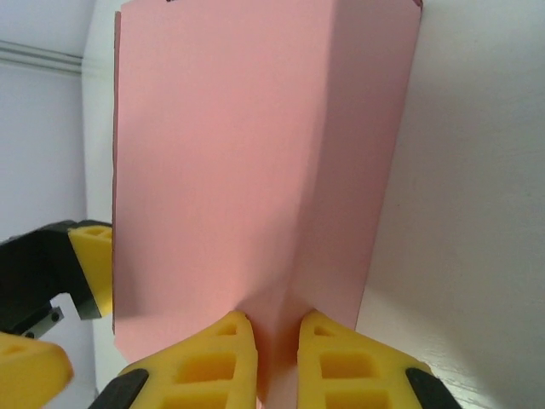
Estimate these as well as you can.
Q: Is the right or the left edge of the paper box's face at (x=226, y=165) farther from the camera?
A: left
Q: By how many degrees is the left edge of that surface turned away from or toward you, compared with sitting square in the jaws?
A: away by 42°
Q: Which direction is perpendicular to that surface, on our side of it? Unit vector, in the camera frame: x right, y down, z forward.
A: (-0.68, 0.07, -0.73)
